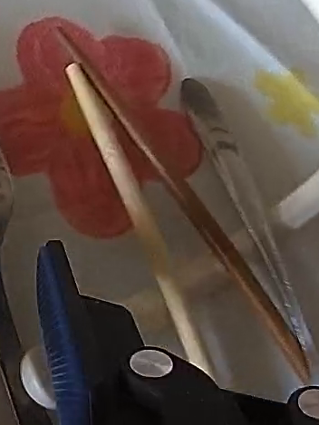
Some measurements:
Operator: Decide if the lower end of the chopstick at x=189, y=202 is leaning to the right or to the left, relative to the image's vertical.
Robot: Right
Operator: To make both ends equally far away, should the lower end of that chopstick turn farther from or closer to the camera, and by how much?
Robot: Turn it closer to the camera by 2°
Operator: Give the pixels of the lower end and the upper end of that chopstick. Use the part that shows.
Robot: x=312, y=378 and x=53, y=30
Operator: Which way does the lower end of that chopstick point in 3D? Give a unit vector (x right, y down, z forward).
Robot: (0.60, 0.80, 0.01)
